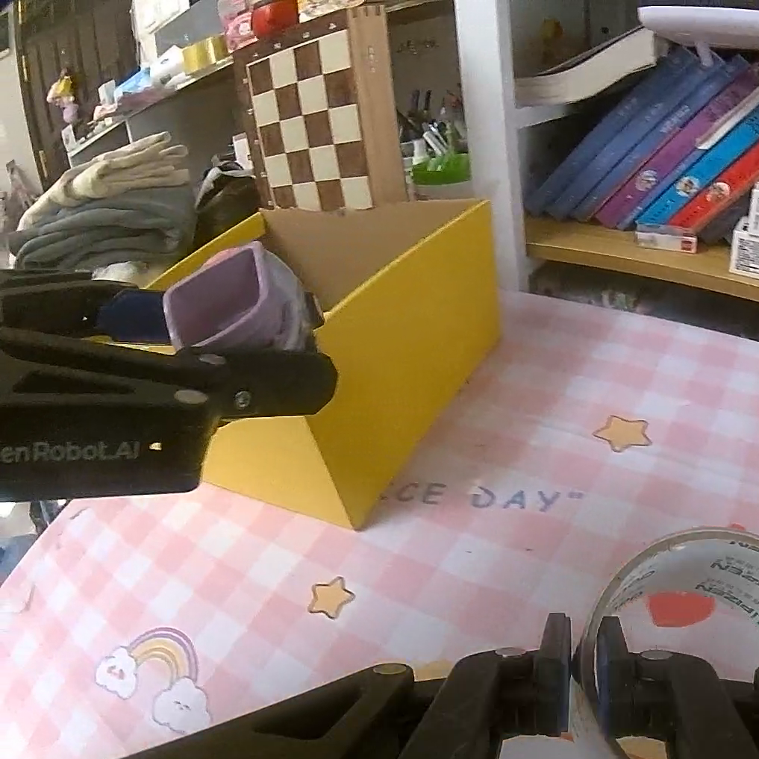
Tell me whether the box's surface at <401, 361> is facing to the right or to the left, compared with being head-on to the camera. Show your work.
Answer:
Normal (right, down, forward): [0.81, 0.13, -0.57]
Result: right
